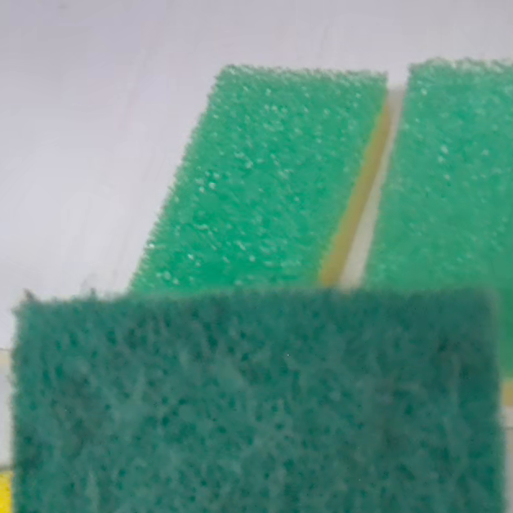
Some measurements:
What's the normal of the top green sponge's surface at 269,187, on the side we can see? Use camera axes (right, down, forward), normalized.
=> x=-0.20, y=-0.65, z=-0.73
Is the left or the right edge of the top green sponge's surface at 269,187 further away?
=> the left edge
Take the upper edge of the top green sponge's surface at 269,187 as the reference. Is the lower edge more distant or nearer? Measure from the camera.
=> nearer
